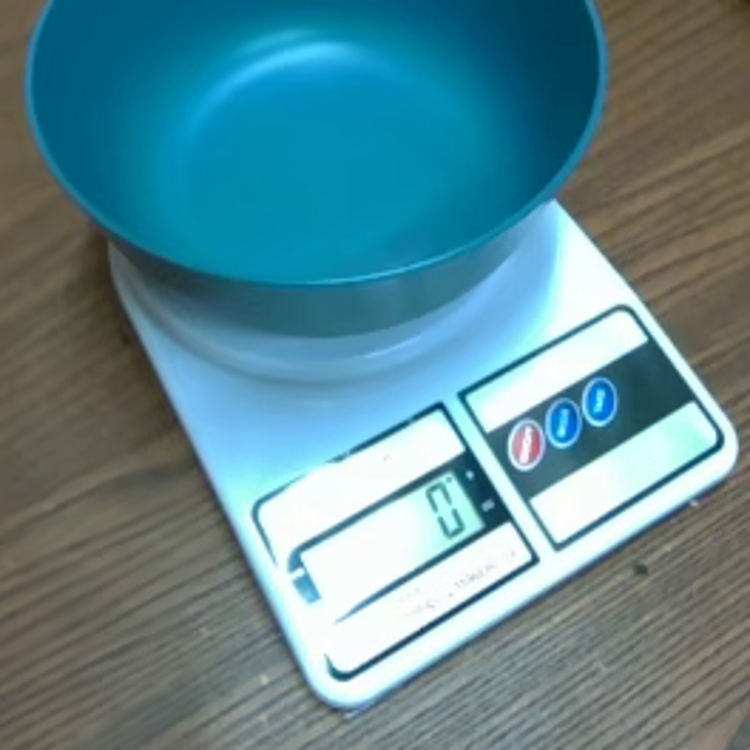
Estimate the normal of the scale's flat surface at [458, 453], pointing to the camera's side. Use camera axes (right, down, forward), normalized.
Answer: x=0.05, y=-0.34, z=-0.94
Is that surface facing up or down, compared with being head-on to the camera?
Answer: up
